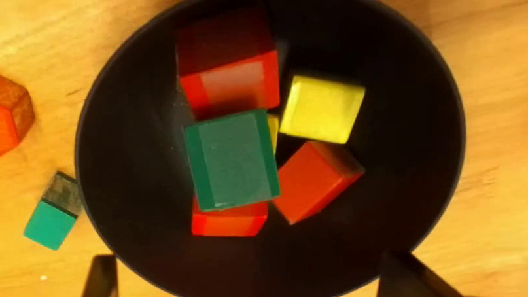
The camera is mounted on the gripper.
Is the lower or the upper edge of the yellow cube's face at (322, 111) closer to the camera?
Upper
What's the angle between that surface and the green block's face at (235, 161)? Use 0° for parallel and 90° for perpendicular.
25 deg
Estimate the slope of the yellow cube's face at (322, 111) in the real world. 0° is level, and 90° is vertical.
3 deg
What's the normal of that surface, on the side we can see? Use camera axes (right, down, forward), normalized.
[-0.02, 0.47, -0.88]
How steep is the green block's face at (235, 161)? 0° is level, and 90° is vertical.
25 deg
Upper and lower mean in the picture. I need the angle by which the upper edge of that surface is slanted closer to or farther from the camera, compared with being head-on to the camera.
5 deg closer
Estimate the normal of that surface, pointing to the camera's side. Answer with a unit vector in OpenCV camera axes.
[-0.02, 0.05, -1.00]
